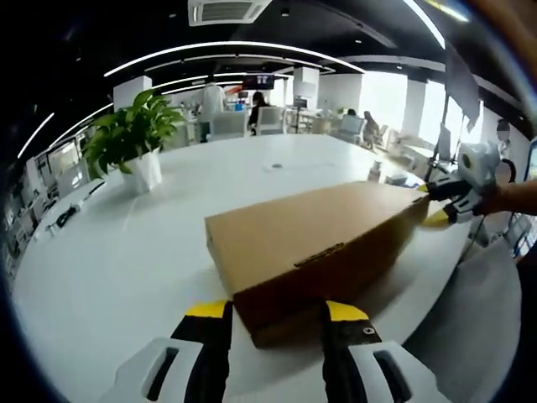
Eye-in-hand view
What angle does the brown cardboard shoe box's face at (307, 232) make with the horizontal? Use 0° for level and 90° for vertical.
14 degrees.
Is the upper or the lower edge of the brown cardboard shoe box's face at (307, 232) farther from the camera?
The upper edge.
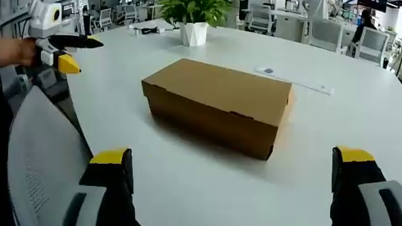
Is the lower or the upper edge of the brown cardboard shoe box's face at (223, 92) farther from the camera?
The upper edge.
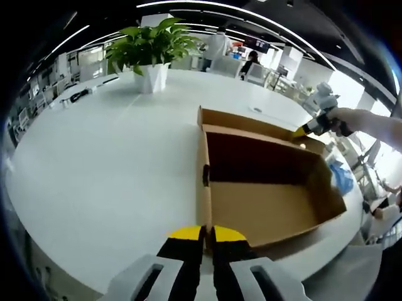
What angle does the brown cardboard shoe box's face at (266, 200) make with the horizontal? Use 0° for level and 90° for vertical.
1 degree.
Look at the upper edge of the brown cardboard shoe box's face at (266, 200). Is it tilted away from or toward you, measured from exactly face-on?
Away from me.
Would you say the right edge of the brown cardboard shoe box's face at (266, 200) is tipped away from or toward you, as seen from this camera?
Away from me.
